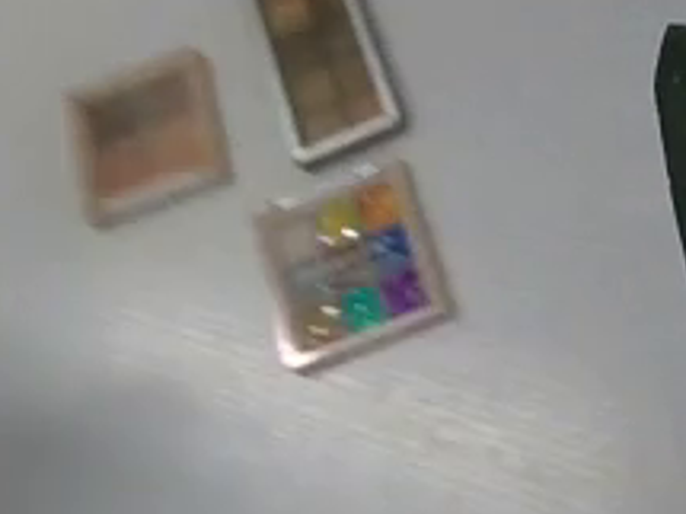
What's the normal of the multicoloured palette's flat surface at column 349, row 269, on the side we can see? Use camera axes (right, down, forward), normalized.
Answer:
[-0.32, -0.22, -0.92]
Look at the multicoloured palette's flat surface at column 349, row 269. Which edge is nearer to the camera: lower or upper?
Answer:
lower
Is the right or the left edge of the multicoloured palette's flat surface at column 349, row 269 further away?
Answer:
left
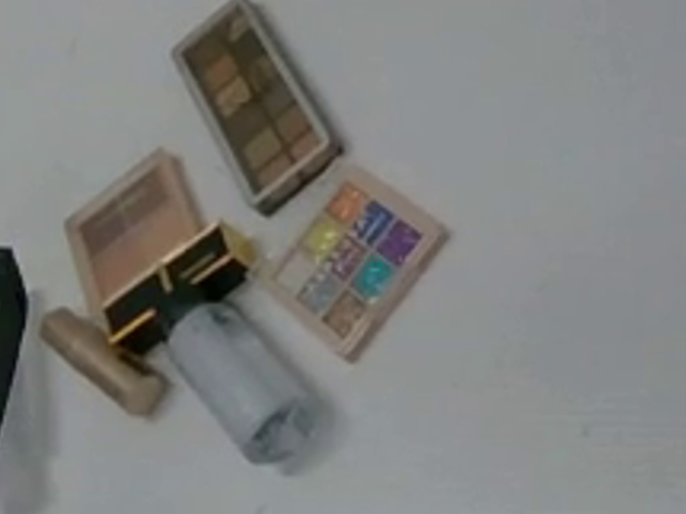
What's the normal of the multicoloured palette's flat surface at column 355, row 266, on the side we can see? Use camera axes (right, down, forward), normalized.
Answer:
[-0.51, -0.40, -0.76]
